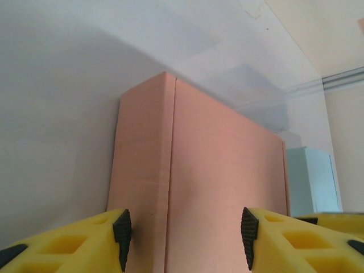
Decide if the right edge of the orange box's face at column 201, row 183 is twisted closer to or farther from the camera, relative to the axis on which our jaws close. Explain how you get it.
Normal (right, down, forward): x=0.72, y=-0.17, z=-0.67
Line between the fingertips: x=1.00, y=-0.02, z=-0.02
Result: Farther.

